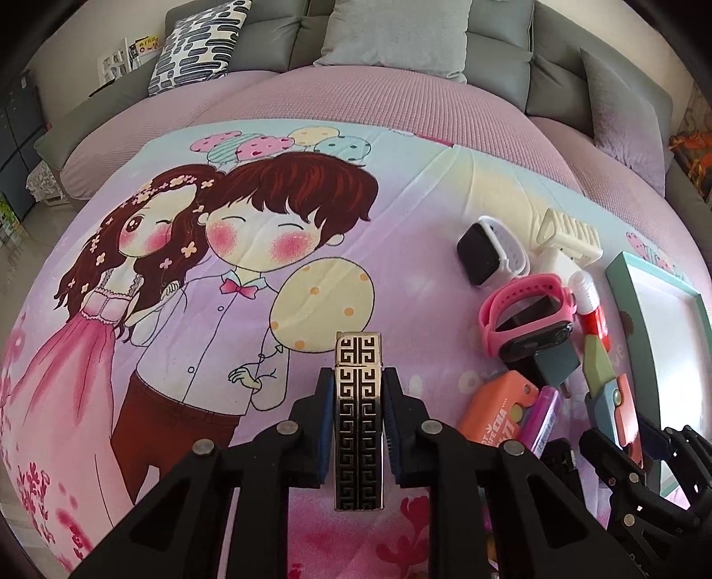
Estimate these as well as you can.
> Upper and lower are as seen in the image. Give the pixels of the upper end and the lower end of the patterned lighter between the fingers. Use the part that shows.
(356, 332) and (361, 510)
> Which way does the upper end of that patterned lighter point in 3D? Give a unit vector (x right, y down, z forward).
(-0.02, -0.87, 0.49)
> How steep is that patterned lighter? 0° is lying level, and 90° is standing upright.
4°.
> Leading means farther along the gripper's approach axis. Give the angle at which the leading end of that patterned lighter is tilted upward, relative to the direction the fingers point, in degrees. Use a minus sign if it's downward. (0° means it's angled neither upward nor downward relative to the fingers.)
49
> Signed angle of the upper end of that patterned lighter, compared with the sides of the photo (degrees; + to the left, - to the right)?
1
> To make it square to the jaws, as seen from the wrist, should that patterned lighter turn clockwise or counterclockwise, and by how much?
Turn it 2° CW.
